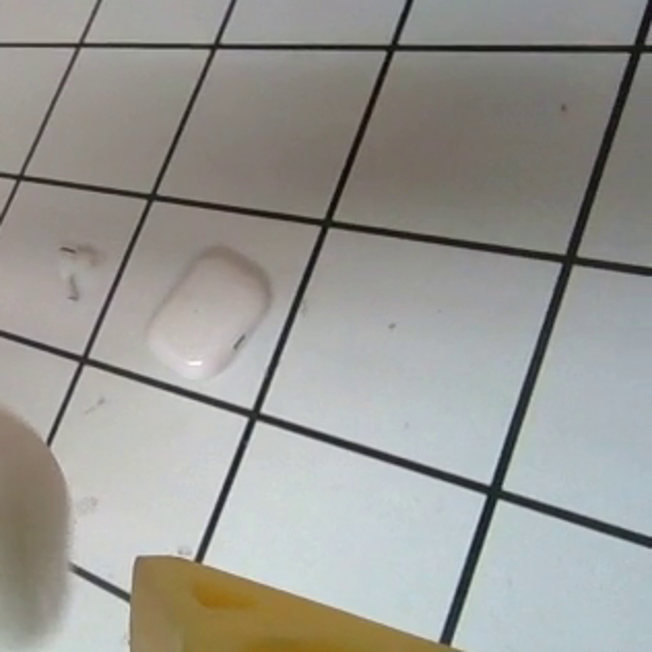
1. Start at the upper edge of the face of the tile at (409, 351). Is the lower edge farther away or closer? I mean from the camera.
closer
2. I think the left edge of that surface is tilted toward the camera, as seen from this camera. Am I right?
no
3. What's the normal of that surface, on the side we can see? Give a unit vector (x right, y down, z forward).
[-0.24, -0.36, -0.90]
